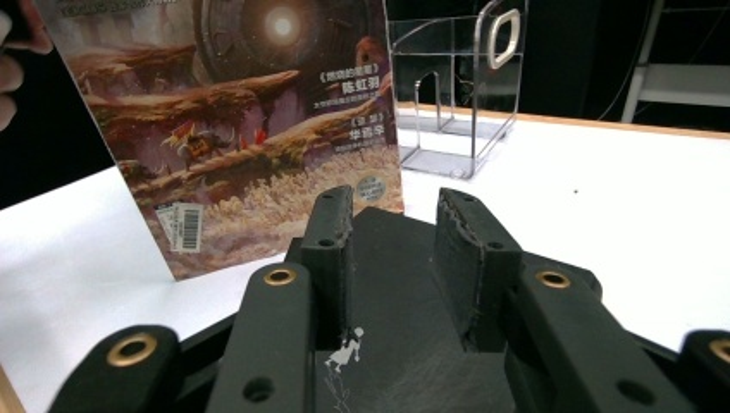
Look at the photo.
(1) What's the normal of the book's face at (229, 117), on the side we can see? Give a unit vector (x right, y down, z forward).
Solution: x=0.27, y=0.43, z=-0.86
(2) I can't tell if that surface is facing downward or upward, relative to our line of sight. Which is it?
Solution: Downward.
